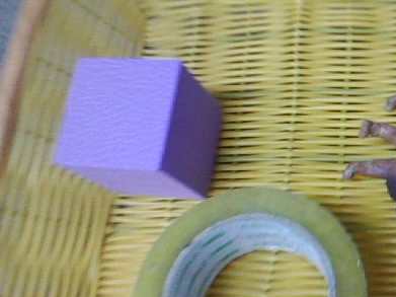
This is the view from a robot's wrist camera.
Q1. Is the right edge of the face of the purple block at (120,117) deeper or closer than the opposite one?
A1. Closer

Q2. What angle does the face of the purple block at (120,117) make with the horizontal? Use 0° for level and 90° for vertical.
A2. 7 degrees

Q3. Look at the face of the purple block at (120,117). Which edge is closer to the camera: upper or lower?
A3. Lower

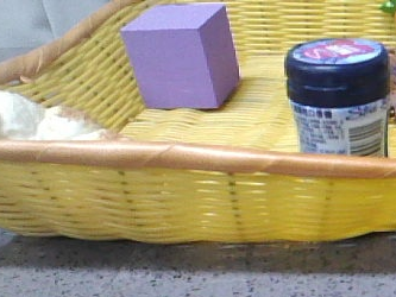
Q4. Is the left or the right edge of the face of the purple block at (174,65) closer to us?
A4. Right

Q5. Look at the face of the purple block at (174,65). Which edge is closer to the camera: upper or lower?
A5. Upper

